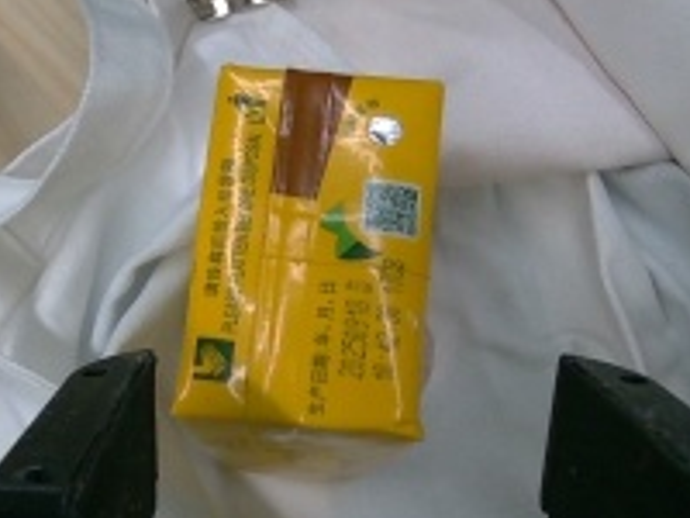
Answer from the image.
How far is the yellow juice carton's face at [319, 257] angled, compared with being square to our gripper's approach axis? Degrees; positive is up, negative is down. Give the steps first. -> Normal (right, down, forward): x=0.08, y=-0.32, z=-0.94
Fingers: x=-0.09, y=-0.19, z=0.98
Result: 30
